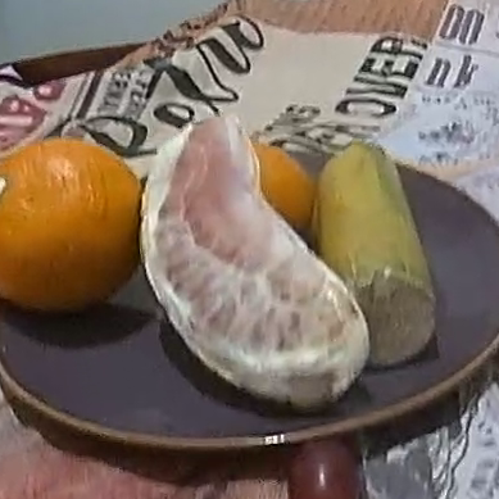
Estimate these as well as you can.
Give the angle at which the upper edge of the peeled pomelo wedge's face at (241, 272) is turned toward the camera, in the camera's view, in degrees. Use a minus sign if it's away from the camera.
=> -24
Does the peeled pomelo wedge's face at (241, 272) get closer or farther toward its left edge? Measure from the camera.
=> farther
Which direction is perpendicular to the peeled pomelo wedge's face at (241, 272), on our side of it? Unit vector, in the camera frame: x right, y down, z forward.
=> [-0.36, -0.40, -0.84]
